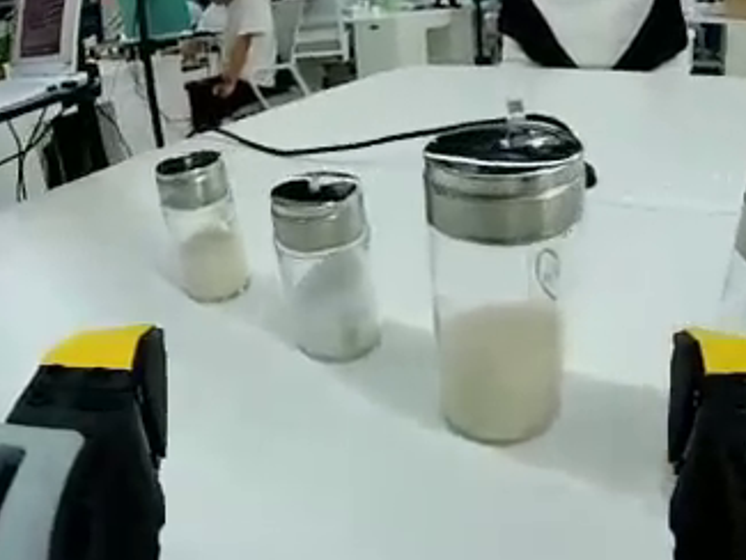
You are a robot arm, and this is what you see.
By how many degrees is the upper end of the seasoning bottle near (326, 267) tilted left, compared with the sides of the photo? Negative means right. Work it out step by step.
Ends: upper (316, 172); lower (339, 360)
Result: 7
